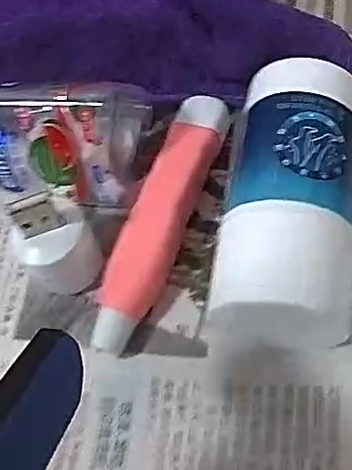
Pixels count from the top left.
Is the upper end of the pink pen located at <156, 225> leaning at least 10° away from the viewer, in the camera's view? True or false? true
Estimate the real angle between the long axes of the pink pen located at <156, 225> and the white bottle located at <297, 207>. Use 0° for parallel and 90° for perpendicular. 8°
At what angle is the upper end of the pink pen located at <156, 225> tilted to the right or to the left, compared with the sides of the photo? to the right by 22°
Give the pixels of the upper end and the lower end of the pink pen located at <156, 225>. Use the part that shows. <211, 96> and <105, 354>
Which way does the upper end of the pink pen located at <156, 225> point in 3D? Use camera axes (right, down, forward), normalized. x=0.35, y=-0.87, z=0.36
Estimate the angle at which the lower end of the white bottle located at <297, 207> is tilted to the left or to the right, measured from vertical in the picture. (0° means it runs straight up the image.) to the left by 8°
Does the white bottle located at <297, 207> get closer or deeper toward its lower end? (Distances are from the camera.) closer
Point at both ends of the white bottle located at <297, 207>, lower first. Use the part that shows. <277, 354> and <318, 59>
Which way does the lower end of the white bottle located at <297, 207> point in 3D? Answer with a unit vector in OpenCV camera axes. x=-0.21, y=0.90, z=-0.38
